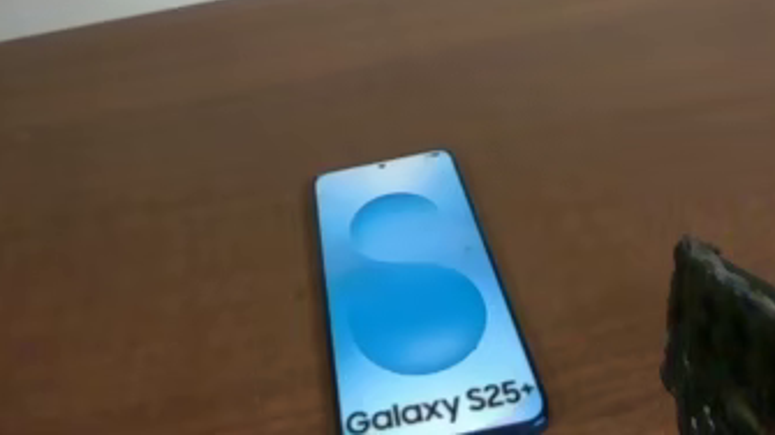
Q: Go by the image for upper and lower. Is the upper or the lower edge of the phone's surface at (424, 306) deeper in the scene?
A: The upper edge.
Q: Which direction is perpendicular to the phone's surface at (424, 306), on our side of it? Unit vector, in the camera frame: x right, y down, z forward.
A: (-0.15, -0.73, -0.67)
